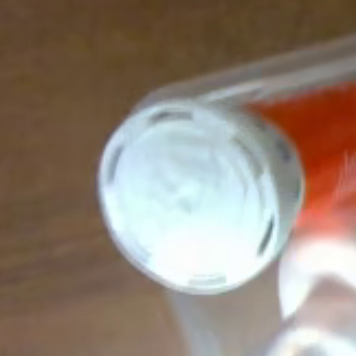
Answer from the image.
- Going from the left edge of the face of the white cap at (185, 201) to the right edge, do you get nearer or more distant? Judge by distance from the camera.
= Nearer
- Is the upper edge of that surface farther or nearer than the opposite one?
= Nearer
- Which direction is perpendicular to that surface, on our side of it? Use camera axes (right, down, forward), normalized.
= [-0.57, 0.26, -0.78]
